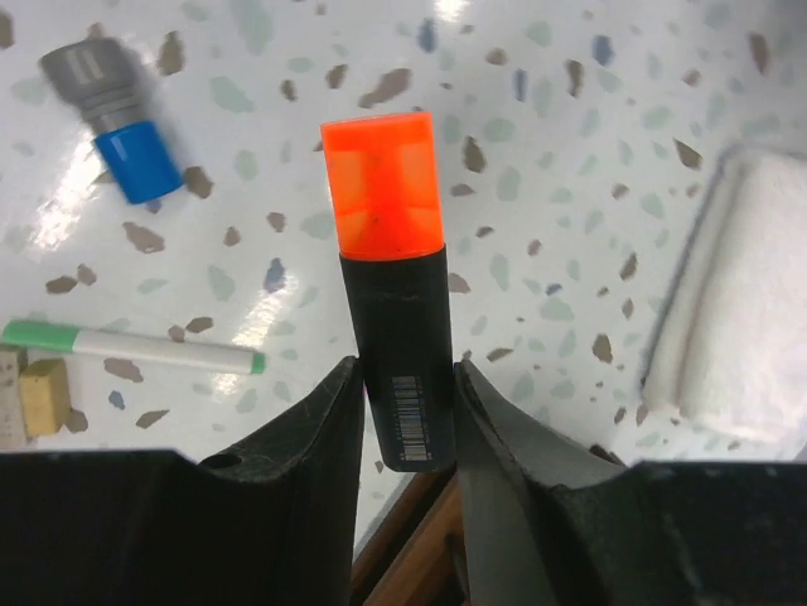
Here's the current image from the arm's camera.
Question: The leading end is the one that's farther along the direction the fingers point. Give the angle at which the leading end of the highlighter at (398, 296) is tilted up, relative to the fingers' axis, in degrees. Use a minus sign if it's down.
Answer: 64

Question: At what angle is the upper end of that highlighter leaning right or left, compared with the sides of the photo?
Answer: Left by 7 degrees

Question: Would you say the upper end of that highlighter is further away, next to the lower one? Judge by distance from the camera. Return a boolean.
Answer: False

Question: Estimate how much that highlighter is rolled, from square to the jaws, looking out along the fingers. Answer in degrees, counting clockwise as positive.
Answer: -6

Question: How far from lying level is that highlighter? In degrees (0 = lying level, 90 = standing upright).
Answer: 4 degrees

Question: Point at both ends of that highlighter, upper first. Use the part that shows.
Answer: (375, 117) and (420, 473)

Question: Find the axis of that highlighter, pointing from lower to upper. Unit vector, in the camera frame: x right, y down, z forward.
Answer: x=-0.11, y=-0.91, z=-0.39

